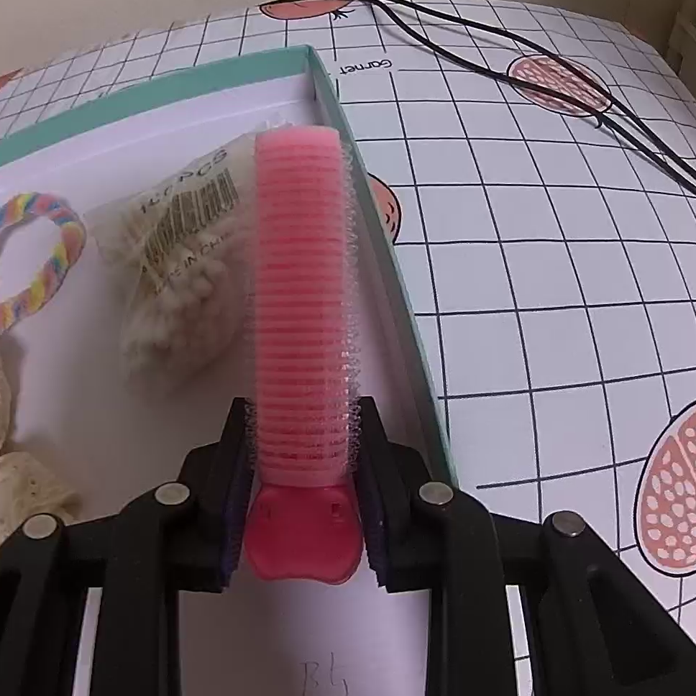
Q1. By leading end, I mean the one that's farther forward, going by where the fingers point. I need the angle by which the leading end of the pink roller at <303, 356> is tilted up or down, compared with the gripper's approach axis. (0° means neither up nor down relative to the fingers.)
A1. up by 70°

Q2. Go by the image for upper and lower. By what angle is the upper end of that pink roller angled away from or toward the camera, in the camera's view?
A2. toward the camera by 3°

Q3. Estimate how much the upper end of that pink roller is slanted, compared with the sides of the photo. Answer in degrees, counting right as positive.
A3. -1

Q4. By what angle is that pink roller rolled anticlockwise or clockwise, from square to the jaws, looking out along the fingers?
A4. anticlockwise by 1°

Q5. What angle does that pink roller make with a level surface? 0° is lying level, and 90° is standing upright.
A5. 23°

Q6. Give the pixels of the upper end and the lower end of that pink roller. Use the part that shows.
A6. <300, 127> and <305, 583>

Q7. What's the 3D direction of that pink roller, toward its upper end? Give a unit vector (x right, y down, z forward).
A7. [-0.02, -1.00, -0.03]

